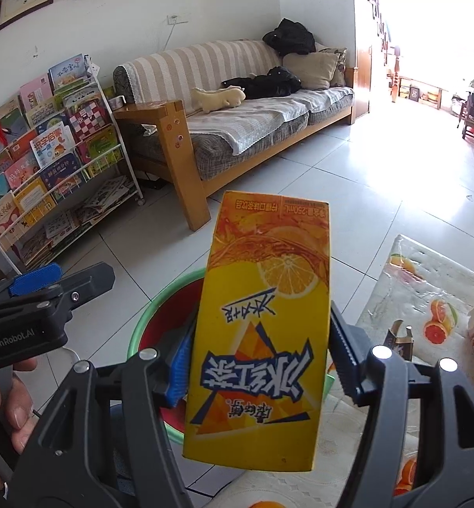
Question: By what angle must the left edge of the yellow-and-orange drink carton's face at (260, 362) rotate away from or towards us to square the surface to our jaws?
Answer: 0 degrees

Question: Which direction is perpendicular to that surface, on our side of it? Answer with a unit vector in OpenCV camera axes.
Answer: x=-0.09, y=-0.45, z=-0.89

